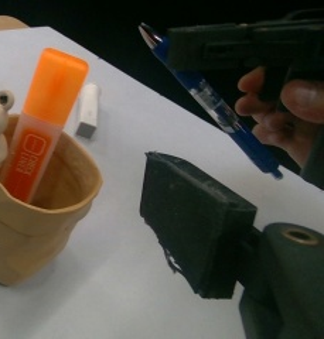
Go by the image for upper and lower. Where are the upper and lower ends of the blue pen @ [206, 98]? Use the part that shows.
[137, 27] and [282, 177]
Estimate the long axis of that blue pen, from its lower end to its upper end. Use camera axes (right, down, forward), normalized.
(-0.61, -0.62, -0.50)
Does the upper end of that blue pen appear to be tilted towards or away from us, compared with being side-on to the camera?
towards
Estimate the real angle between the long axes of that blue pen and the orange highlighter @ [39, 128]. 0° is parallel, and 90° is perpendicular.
68°
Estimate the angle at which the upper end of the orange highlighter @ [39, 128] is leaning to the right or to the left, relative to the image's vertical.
21° right
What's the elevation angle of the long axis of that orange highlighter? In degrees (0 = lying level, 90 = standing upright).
81°
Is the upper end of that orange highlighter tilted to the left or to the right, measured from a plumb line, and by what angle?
1° right
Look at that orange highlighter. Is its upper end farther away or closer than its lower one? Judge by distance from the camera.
closer
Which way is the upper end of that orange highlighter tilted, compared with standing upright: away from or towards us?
away
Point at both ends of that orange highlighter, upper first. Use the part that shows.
[67, 54] and [13, 197]
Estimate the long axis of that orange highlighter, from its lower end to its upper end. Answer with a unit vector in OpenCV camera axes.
(0.49, -0.79, -0.37)
